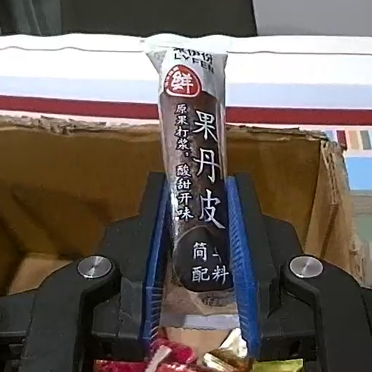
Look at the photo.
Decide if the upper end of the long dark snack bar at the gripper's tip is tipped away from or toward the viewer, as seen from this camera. away
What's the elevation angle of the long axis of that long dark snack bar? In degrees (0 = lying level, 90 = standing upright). 19 deg
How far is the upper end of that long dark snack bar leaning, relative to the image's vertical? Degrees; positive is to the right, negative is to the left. -3
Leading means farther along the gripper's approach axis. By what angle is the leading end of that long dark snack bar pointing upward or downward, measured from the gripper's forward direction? 38 deg up
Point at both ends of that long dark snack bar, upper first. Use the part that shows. <190, 45> and <202, 291>
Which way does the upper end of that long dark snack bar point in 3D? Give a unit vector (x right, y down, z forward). (-0.03, -0.93, 0.37)
